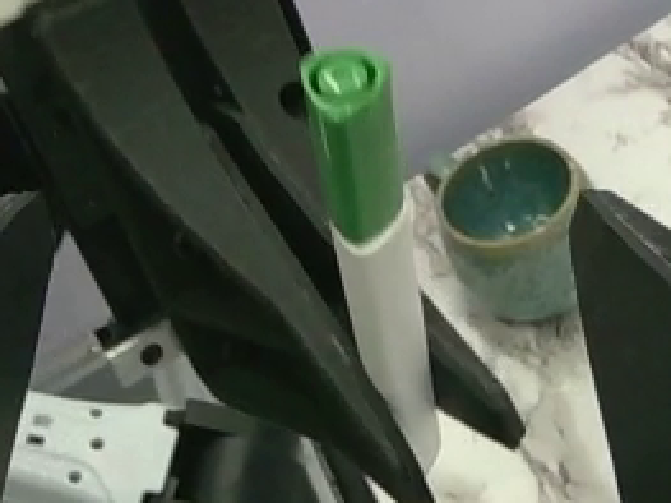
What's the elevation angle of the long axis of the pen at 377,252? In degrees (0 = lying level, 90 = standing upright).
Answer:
75 degrees.
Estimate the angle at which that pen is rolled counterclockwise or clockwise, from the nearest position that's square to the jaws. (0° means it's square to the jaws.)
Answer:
8 degrees counterclockwise.
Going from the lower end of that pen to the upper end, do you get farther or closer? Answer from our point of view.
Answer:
Closer.
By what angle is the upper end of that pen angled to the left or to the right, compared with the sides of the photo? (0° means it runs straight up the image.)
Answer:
11 degrees to the left.
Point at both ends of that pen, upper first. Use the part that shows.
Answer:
336,48 and 420,469
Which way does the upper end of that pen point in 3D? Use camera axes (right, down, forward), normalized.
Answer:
[-0.15, -0.60, -0.79]
